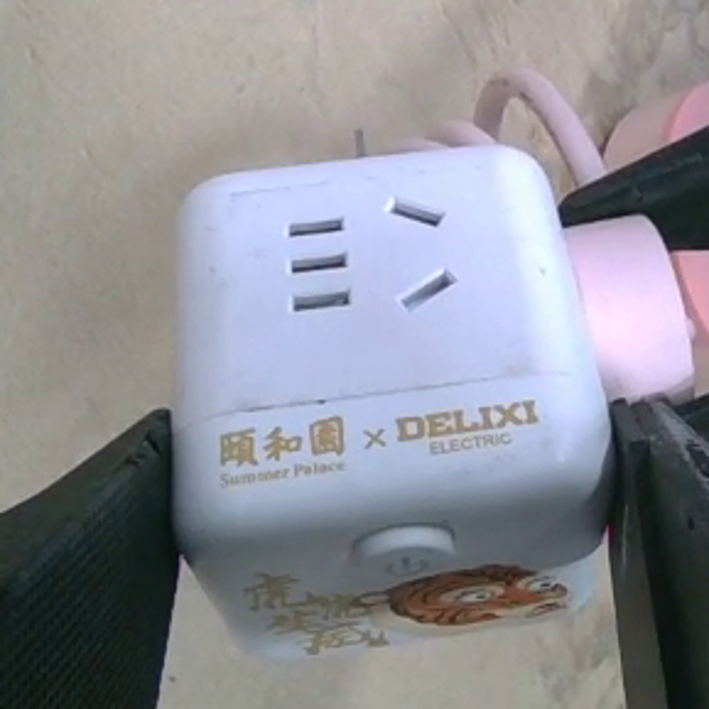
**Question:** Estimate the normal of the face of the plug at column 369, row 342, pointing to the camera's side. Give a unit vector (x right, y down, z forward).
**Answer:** [-0.08, -0.43, -0.90]

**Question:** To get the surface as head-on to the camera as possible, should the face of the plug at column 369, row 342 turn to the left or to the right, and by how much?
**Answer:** Turn it to the right by 4 deg

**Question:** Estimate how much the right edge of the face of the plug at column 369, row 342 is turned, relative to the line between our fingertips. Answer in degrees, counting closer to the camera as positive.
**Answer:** 0

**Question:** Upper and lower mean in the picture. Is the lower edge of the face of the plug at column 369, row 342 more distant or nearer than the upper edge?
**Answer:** Nearer

